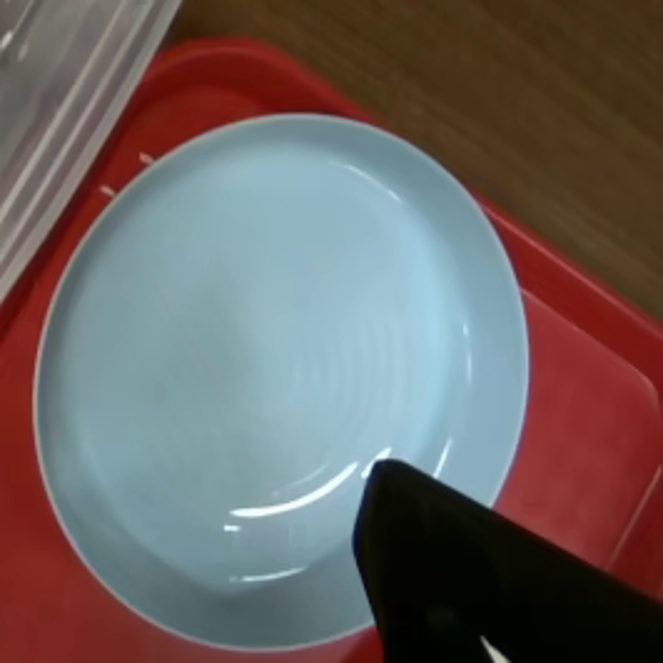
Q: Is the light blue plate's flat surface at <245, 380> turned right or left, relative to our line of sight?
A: right
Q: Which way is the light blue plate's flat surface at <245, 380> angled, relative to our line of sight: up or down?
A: down
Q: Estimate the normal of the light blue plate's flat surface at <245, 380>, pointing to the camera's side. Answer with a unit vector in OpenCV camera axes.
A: x=0.56, y=0.18, z=-0.81
